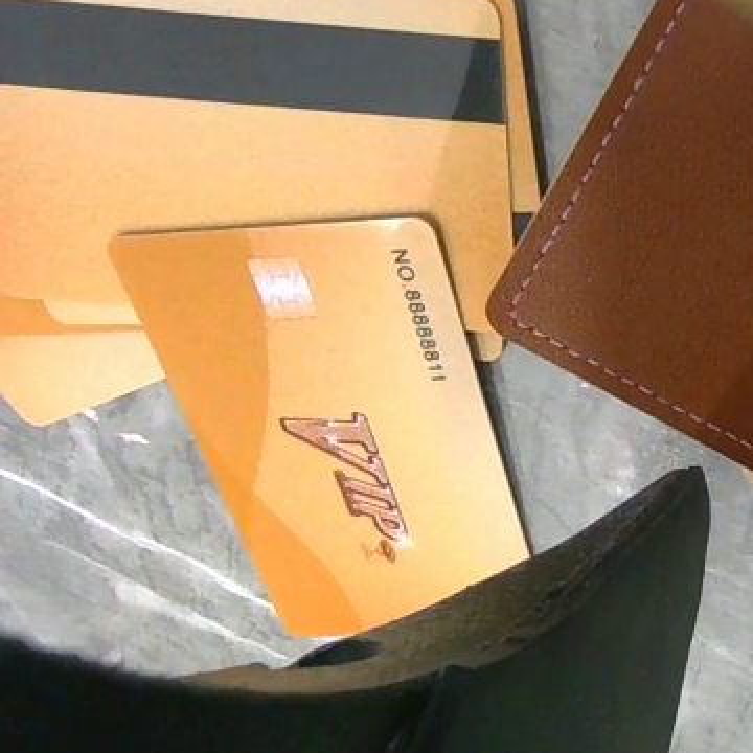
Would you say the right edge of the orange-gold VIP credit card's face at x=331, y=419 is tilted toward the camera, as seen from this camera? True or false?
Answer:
True
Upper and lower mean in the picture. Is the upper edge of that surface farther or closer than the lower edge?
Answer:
Closer
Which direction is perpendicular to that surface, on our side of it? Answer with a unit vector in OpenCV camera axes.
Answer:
[-0.41, 0.44, -0.80]
